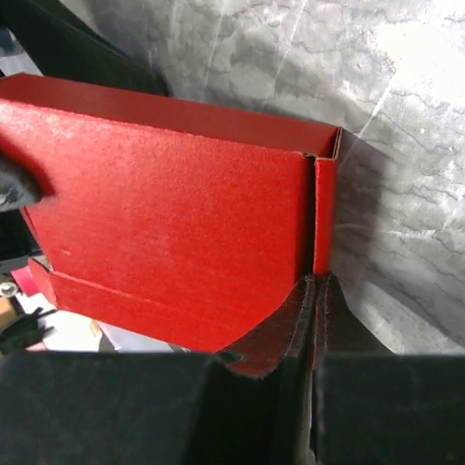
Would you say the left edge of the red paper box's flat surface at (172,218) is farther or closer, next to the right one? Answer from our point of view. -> farther
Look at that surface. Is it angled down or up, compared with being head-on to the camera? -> down
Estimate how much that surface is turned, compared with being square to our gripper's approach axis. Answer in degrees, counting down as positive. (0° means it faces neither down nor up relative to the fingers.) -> -15
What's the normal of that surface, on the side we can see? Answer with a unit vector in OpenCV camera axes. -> x=-0.44, y=0.56, z=-0.70
